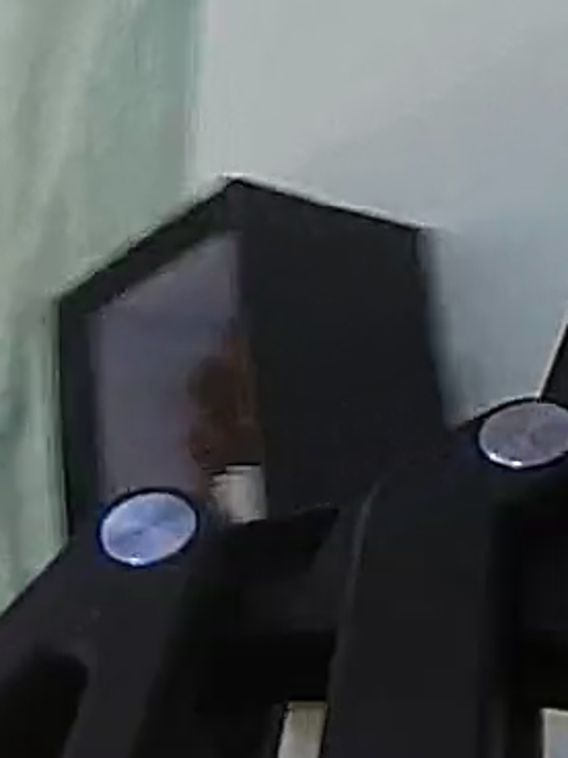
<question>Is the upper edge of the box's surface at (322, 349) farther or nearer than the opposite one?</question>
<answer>farther</answer>
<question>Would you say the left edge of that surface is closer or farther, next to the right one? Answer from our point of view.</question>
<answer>closer</answer>
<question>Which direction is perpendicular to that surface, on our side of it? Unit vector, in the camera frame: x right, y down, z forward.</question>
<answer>x=0.55, y=-0.28, z=-0.79</answer>
